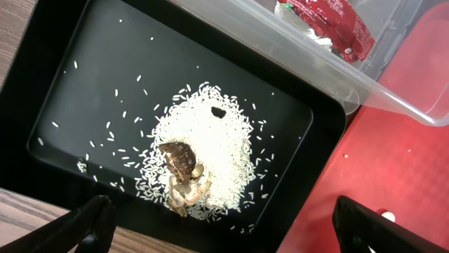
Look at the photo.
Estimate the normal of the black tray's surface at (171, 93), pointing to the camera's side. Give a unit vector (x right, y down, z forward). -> x=0.18, y=0.18, z=-0.97
